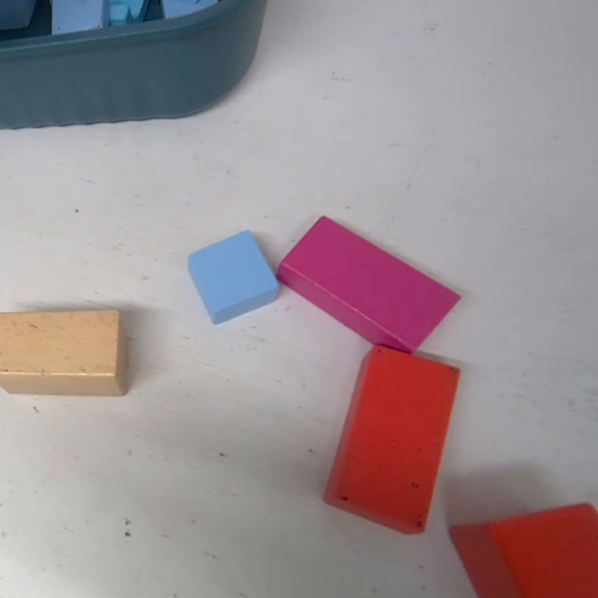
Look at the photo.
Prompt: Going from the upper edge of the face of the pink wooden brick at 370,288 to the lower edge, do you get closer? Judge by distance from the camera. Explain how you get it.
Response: Normal (right, down, forward): (0.17, -0.44, -0.88)
Result: Yes

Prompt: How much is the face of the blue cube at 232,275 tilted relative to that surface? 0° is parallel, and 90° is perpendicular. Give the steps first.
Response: Normal (right, down, forward): (0.12, -0.41, -0.90)
Other normal: (0.17, -0.44, -0.88)
Result: 3 deg

